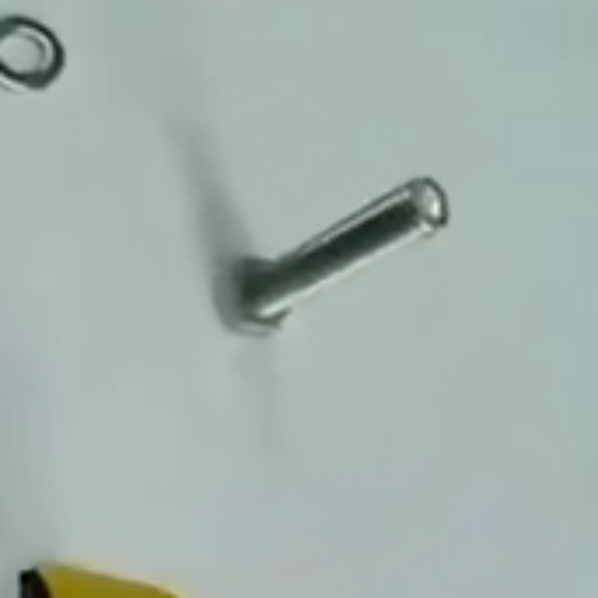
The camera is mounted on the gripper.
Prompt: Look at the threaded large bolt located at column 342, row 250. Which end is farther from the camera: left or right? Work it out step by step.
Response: Ends: left column 239, row 305; right column 443, row 192
Axis, right to left (right, down, forward): (-0.54, 0.24, 0.81)
Result: Left

